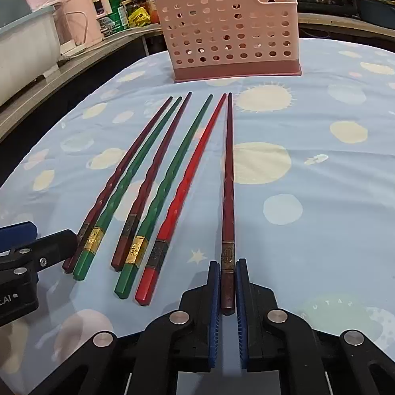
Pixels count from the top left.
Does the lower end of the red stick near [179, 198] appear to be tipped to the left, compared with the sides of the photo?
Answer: Yep
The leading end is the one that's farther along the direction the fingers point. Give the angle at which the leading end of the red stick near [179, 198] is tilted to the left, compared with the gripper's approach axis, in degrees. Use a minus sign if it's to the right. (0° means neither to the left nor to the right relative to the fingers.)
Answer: -13
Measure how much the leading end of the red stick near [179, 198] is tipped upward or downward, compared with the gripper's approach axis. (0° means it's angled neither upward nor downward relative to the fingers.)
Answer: Up by 36°
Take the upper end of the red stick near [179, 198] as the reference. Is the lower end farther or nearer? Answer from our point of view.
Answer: Nearer
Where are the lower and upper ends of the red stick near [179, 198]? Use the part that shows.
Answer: [140, 304] and [225, 94]
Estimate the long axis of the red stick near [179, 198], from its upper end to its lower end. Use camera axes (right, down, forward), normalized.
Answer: x=-0.26, y=0.74, z=-0.63
